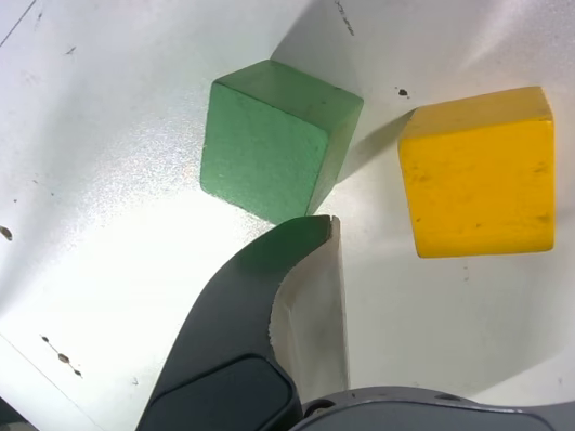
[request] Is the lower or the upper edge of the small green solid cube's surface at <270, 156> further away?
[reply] The lower edge
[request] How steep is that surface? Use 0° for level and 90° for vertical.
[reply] 3°
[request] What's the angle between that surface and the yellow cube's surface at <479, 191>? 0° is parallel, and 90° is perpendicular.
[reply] 1°
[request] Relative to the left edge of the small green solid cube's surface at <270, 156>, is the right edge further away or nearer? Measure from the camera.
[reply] Nearer
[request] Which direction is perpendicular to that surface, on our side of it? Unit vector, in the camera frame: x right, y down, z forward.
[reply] [-0.43, 0.40, -0.81]
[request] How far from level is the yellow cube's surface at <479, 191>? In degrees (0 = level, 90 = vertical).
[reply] 3°
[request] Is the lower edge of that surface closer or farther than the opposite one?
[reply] Farther
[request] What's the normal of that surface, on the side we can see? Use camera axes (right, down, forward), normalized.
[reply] [-0.41, 0.41, -0.82]
